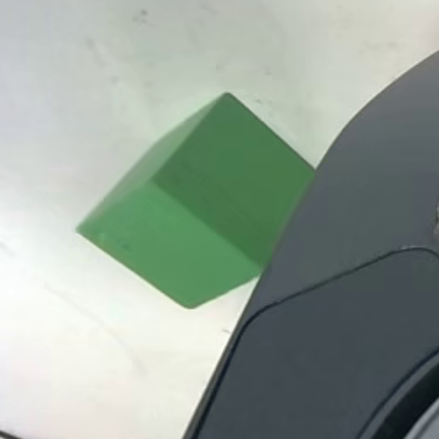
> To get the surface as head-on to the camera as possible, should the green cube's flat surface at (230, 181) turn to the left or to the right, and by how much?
Turn it 36 degrees left.
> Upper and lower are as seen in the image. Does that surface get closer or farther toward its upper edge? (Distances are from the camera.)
Farther.
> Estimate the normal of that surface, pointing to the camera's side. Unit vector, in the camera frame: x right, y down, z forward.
(0.54, -0.34, -0.77)
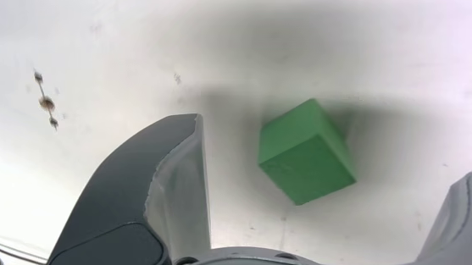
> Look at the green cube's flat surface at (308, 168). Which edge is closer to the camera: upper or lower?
Upper.
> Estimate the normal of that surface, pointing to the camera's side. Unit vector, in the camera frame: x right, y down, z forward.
(-0.10, 0.54, -0.83)
